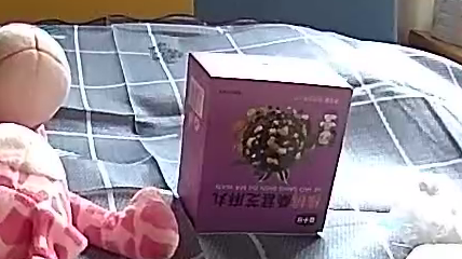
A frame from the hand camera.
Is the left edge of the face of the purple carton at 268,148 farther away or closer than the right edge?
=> closer
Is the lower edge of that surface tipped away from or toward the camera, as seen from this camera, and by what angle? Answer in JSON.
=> {"direction": "away", "degrees": 24}
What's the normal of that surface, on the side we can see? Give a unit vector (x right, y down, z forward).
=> [0.27, 0.36, -0.89]
